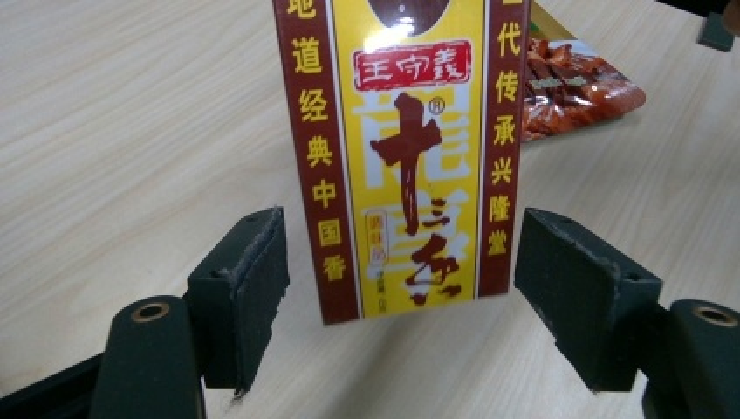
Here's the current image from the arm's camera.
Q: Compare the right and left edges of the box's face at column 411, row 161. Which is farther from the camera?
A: the right edge
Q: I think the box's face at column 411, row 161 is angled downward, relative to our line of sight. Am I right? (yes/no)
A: yes
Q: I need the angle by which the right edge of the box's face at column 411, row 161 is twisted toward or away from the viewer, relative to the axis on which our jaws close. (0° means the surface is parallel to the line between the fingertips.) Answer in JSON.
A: {"direction": "away", "degrees": 7}
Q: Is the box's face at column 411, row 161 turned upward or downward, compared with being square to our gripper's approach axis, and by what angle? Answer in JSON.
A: {"direction": "none", "degrees": 0}
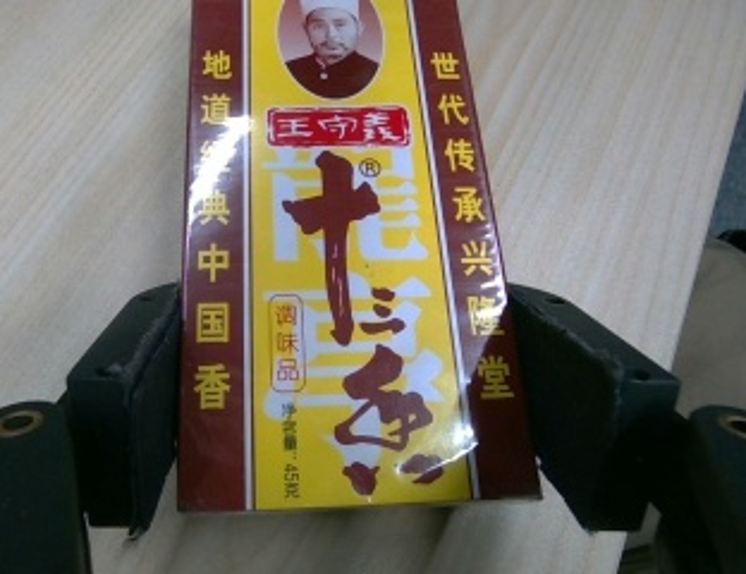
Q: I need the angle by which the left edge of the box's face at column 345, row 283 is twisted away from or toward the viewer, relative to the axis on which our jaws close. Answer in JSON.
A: {"direction": "toward", "degrees": 1}
